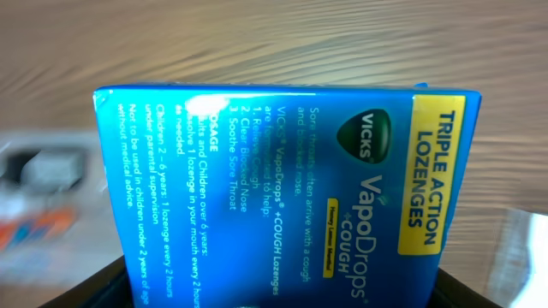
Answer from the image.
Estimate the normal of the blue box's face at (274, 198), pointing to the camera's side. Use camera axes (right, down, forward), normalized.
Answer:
x=-0.04, y=0.24, z=-0.97
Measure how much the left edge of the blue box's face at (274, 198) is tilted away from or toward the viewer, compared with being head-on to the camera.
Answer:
2° away
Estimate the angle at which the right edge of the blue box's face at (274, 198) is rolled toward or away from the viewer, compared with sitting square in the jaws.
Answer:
2° toward
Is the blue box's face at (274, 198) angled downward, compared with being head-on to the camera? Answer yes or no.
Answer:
yes
